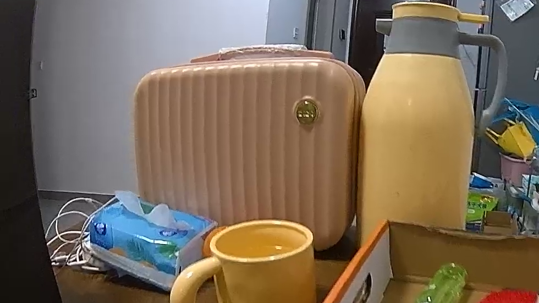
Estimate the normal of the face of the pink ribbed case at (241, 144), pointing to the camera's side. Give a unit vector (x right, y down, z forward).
x=-0.35, y=0.16, z=-0.92

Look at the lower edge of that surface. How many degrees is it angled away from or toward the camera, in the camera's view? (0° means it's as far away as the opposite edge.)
9° away from the camera.

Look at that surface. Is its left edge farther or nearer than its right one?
Farther.

